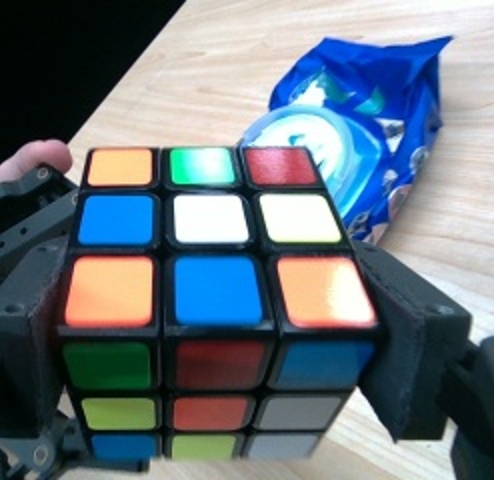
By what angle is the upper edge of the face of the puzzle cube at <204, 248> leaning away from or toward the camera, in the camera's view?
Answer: 42 degrees away.
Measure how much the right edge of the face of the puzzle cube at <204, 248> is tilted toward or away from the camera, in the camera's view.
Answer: 7 degrees away.
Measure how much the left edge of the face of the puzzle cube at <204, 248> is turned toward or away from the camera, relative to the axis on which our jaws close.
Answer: 1 degree toward.
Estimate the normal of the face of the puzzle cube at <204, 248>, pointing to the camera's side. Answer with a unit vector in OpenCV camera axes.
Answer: (0.15, -0.68, -0.71)
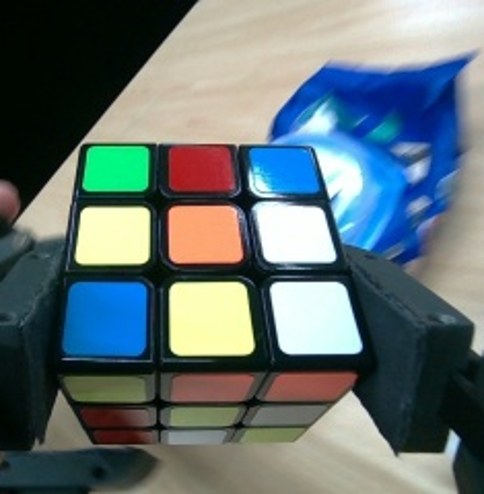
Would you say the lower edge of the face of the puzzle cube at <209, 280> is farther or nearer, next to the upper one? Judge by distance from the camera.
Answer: Nearer.
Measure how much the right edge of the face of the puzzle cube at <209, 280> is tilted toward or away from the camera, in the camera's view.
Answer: 8 degrees away.
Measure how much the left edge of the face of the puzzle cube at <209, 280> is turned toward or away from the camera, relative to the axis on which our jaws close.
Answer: 1 degree toward.
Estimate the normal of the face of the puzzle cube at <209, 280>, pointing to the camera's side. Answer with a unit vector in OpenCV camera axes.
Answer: (0.17, -0.56, -0.81)
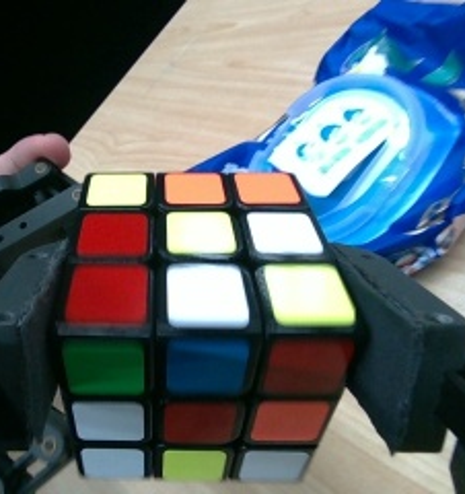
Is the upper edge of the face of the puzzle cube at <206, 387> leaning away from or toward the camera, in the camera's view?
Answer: Toward.
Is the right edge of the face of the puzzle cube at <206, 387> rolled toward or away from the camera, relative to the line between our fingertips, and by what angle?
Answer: 1 degree away.
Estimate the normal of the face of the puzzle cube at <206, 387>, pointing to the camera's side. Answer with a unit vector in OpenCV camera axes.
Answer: (0.15, 0.55, -0.82)
